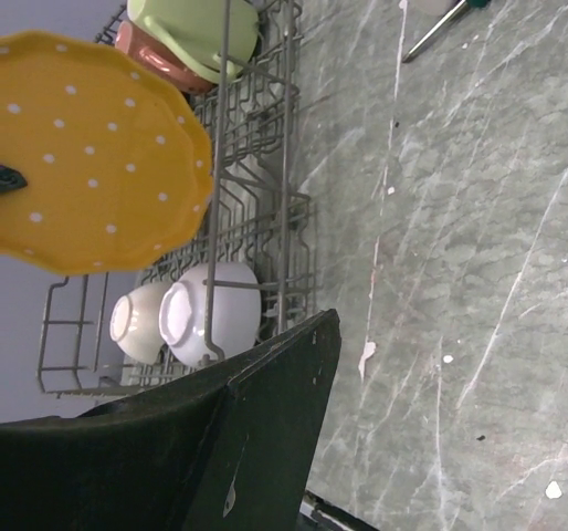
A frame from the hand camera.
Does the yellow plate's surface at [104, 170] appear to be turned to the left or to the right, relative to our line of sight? right
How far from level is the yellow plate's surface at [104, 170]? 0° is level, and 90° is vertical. 82°
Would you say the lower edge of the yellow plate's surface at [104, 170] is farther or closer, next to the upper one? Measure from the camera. closer
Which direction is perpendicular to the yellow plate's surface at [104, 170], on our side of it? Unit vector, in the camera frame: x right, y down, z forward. [0.40, -0.08, -0.91]
